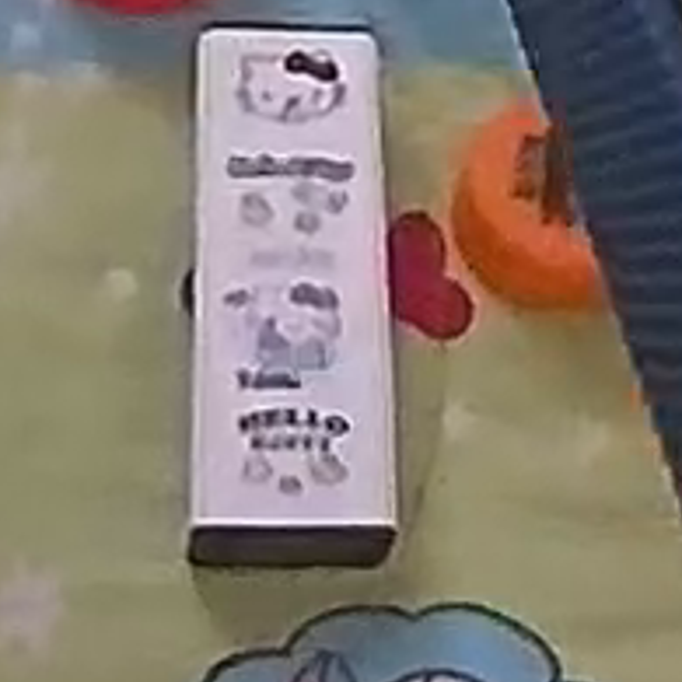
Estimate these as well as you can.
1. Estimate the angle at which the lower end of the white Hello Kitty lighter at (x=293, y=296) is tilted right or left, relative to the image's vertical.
1 degree right.
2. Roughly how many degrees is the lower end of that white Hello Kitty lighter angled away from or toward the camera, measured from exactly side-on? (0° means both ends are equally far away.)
28 degrees toward the camera.
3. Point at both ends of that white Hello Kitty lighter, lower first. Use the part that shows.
(x=295, y=565) and (x=288, y=25)
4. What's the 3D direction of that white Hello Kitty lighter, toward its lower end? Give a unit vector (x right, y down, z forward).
x=0.03, y=0.90, z=-0.44
